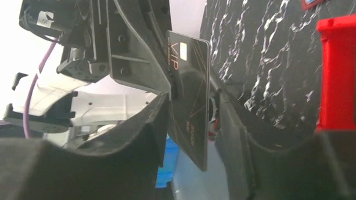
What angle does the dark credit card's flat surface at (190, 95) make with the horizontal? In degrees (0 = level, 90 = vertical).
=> 17°
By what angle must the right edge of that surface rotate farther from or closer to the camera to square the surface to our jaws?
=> Turn it 59° farther from the camera
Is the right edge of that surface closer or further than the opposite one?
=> Closer
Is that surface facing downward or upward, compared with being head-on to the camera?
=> Down
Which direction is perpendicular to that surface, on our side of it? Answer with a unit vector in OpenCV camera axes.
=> [-0.89, 0.18, -0.42]
